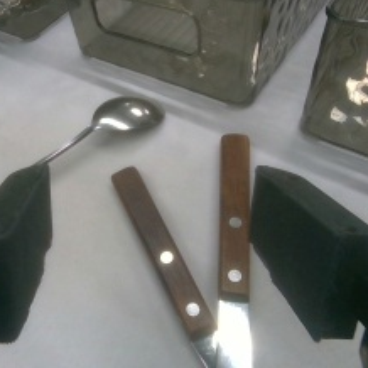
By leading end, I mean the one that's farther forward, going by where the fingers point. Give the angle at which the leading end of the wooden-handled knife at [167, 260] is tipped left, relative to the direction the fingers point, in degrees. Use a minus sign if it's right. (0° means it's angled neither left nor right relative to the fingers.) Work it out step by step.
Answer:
Ends: upper [122, 170]; lower [219, 364]
Axis, lower to upper (right, down, forward): (-0.45, -0.72, 0.52)
Fingers: (-0.17, -0.35, 0.92)
Result: 23
